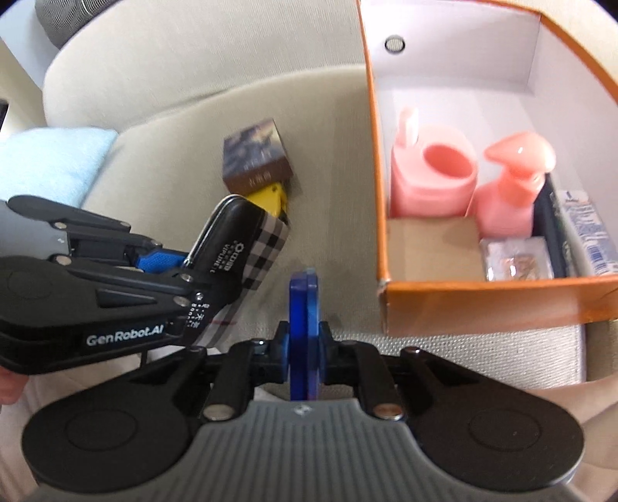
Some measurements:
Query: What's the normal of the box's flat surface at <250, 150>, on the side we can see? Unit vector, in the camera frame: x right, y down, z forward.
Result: [-0.22, -0.48, -0.85]
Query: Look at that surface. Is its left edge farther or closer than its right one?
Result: Farther
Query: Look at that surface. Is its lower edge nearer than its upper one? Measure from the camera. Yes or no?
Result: Yes
